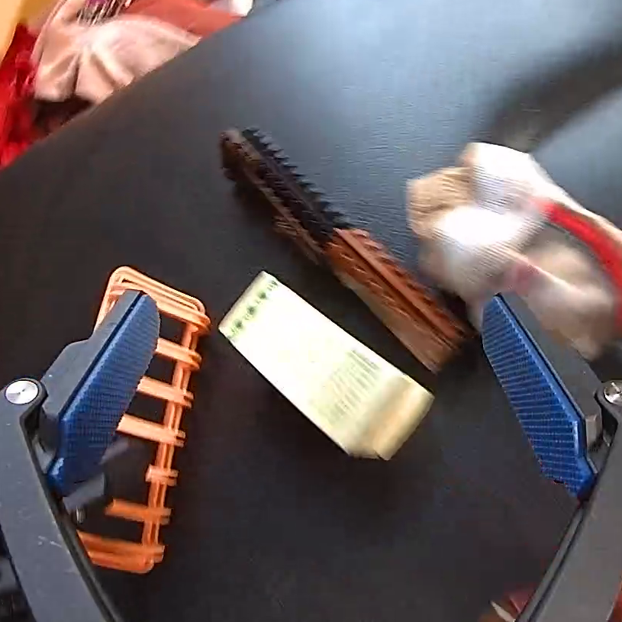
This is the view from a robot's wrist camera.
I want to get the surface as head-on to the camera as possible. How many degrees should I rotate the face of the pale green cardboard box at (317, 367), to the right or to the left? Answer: turn it 27° right
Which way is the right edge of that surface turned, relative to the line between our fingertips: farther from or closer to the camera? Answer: closer
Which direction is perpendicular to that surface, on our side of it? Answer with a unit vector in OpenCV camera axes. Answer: [-0.45, -0.32, -0.83]
